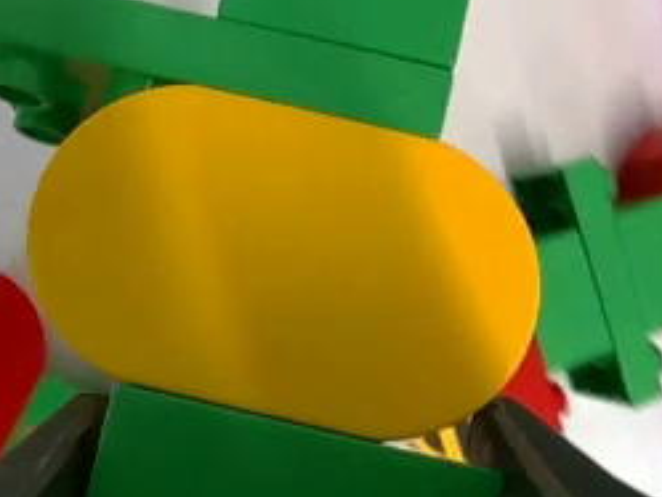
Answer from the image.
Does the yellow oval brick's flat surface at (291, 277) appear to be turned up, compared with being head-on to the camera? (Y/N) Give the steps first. Normal (right, down, forward): (0.05, -0.20, -0.98)
Result: Y
